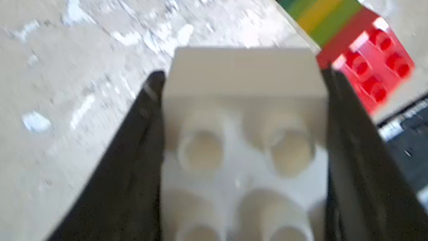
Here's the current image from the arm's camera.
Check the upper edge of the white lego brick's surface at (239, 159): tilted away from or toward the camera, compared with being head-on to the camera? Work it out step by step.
Normal (right, down, forward): x=-0.05, y=0.40, z=-0.91
Result: toward
